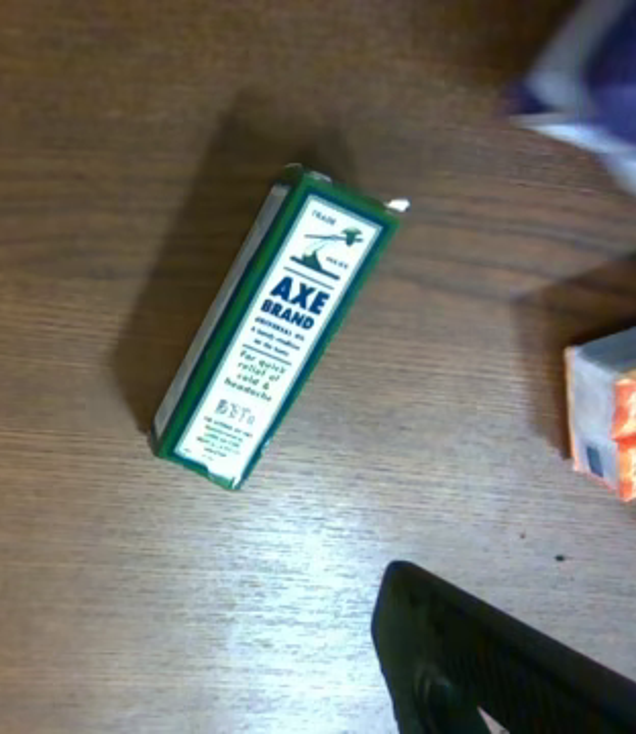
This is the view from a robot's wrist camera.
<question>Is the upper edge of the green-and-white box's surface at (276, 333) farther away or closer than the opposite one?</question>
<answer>closer</answer>
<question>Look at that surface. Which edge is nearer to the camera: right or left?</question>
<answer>left</answer>
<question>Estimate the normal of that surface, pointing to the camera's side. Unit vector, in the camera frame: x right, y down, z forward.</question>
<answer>(0.38, 0.32, -0.87)</answer>
